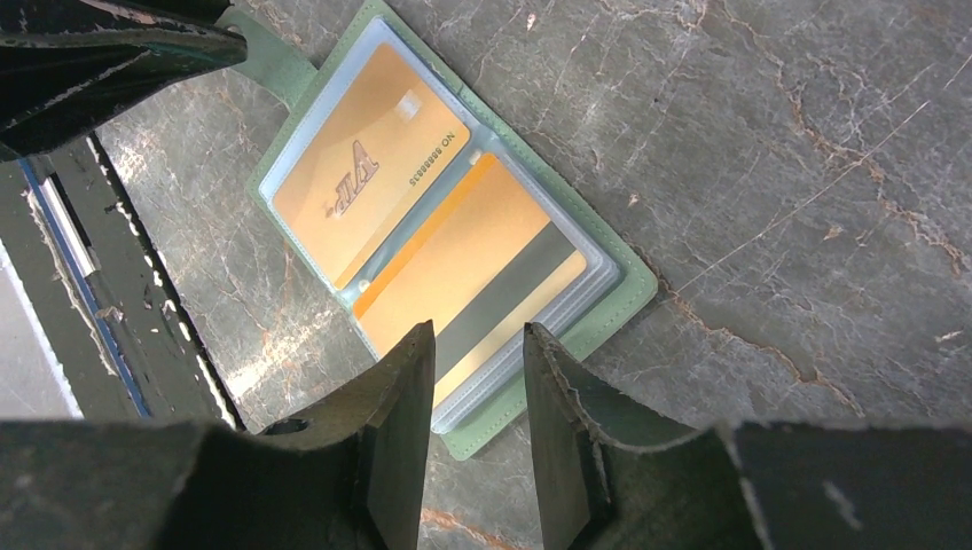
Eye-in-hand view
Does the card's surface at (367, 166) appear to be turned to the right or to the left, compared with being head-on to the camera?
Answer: left
